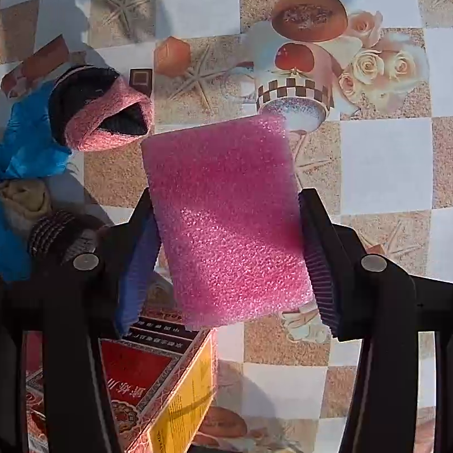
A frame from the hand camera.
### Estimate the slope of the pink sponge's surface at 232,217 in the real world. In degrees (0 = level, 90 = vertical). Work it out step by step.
Normal (right, down, forward): (0.03, 0.17, -0.99)
Up: (-0.22, 0.25, -0.94)
Result: 15°.

